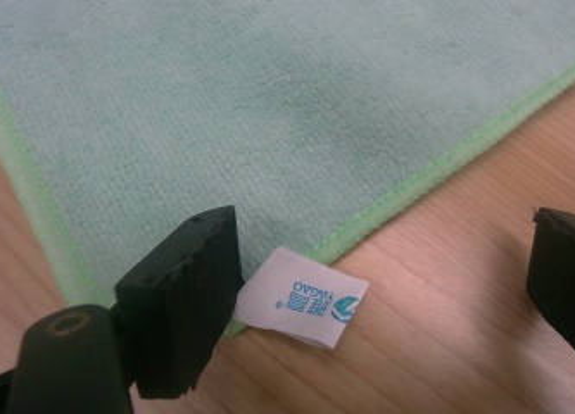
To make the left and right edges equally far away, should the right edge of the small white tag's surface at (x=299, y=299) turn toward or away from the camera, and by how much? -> turn it 5 degrees away from the camera
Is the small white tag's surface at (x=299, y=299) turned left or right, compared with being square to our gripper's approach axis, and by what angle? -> 2 degrees right
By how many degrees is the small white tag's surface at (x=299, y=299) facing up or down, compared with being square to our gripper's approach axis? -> 35 degrees up
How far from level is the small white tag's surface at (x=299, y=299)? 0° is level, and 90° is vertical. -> 3 degrees
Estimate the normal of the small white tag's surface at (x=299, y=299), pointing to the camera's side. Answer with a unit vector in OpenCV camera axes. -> x=-0.12, y=-0.31, z=-0.94
